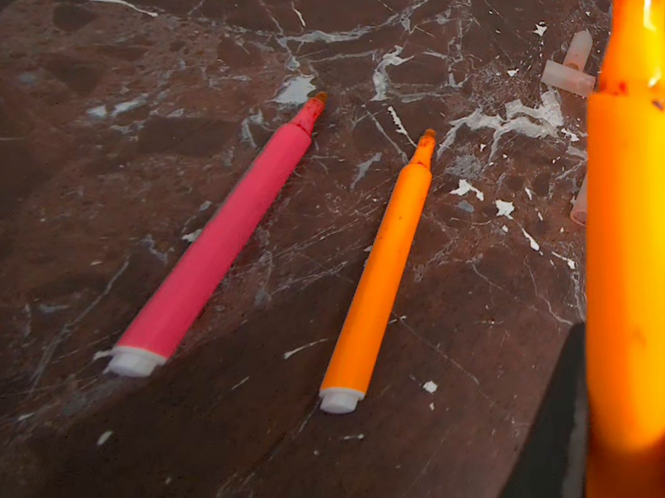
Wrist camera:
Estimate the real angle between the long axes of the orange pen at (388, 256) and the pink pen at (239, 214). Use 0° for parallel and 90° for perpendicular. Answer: 5 degrees
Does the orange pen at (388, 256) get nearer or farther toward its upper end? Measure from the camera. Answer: farther
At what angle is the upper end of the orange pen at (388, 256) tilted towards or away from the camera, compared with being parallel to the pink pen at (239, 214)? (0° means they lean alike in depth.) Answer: 1 degree away
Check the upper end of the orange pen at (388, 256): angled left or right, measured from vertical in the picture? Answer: right
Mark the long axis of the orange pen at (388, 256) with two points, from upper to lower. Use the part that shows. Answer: (431, 130) and (335, 413)
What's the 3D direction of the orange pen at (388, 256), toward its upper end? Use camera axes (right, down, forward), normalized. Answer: (0.29, -0.89, 0.36)
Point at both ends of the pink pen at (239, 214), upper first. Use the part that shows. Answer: (325, 93) and (125, 375)
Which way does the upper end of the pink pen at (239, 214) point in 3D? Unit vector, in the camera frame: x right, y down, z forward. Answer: (0.37, -0.86, 0.34)
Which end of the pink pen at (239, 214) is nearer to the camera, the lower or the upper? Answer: lower
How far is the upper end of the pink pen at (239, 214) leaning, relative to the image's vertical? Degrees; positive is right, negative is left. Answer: 35
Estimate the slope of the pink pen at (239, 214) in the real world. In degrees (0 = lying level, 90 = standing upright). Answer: 0 degrees
